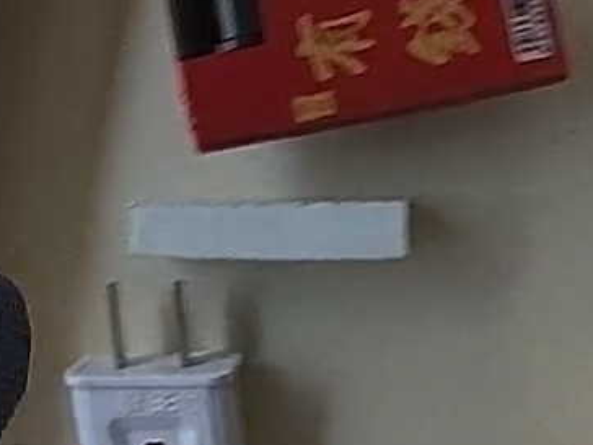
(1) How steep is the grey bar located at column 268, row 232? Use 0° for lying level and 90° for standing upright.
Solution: 3°
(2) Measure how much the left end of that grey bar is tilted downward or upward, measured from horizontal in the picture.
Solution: Down by 1°
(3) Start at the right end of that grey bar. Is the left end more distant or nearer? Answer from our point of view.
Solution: More distant
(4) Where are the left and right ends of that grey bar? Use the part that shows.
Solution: column 127, row 233 and column 410, row 228
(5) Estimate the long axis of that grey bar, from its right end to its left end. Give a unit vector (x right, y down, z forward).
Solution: (-0.99, 0.03, 0.11)
